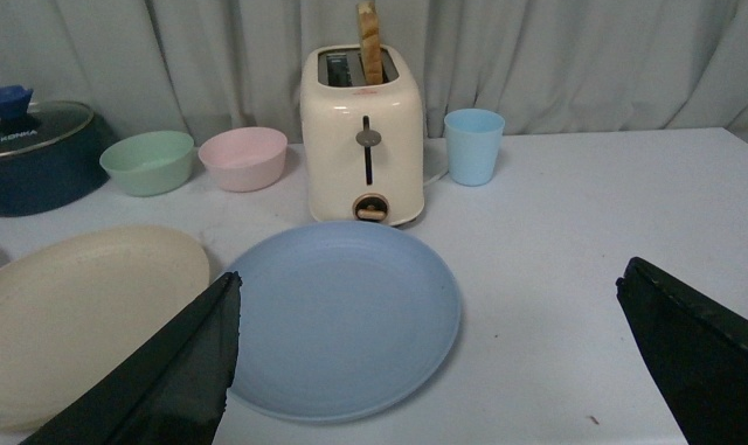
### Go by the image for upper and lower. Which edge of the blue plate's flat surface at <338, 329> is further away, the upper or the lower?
Upper.

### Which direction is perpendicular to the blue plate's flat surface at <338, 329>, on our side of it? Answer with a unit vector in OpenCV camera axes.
(-0.04, -0.79, -0.61)

